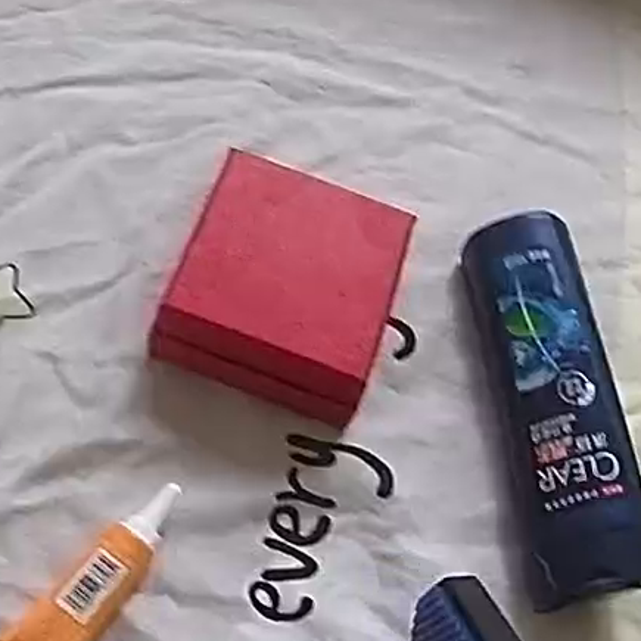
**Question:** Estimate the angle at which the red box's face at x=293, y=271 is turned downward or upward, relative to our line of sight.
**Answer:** 30° up

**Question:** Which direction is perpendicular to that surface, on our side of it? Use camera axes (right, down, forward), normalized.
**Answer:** (0.19, -0.44, -0.88)

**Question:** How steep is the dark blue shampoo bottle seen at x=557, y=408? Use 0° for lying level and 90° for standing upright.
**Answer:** 1°

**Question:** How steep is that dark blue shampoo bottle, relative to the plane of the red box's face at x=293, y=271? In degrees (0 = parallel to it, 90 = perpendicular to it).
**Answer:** 1°

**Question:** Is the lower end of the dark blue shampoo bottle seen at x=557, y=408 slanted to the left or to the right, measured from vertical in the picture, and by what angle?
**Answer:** 14° right

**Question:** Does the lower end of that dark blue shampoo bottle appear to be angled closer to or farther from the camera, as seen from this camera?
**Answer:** Closer

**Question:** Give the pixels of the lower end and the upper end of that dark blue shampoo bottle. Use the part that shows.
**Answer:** x=598, y=600 and x=504, y=218

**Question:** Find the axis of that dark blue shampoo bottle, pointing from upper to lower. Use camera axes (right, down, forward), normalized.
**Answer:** (0.16, 0.89, -0.43)

